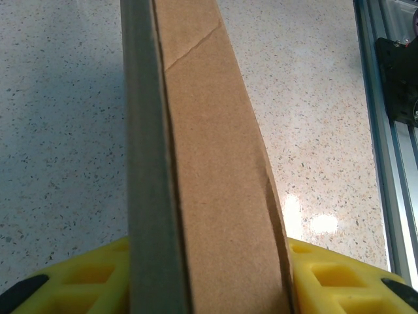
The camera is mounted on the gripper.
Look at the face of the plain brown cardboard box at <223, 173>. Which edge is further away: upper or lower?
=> upper
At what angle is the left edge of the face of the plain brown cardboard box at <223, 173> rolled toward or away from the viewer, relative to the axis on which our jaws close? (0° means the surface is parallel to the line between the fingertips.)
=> 21 deg toward
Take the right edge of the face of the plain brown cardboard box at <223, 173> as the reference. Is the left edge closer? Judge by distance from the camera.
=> yes
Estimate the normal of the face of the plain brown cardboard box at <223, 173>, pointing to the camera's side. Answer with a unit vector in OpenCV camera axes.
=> x=0.35, y=-0.41, z=-0.84
